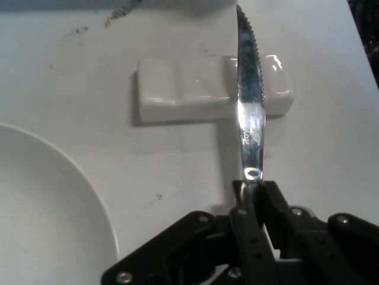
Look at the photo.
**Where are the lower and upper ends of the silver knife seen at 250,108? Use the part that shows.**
255,206 and 246,4

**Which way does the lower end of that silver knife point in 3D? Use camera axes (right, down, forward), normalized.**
(-0.01, 0.95, -0.30)

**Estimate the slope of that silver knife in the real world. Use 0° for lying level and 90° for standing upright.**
6°.

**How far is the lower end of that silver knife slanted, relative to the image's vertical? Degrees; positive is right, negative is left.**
3

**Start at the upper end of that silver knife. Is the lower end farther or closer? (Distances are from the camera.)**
Closer.

